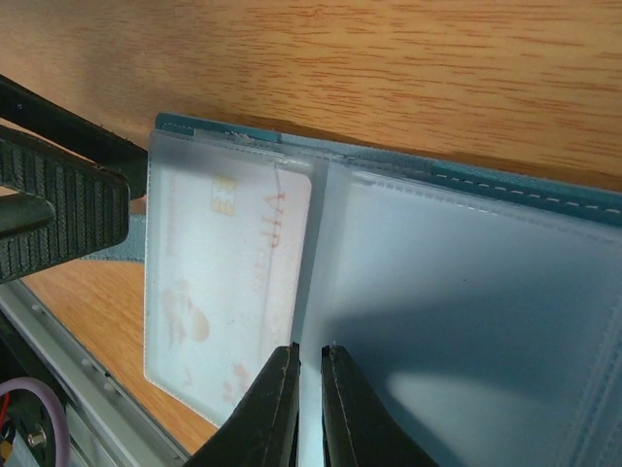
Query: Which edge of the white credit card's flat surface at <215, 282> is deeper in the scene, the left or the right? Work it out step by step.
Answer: Normal (right, down, forward): [-0.51, 0.18, -0.84]
Result: left
